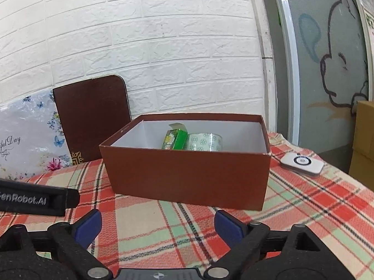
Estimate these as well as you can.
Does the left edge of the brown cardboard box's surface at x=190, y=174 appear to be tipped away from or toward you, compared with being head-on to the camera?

away

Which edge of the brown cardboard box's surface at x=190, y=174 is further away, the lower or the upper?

lower

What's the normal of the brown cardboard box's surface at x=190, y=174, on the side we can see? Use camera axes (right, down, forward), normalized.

(-0.26, 0.44, -0.86)

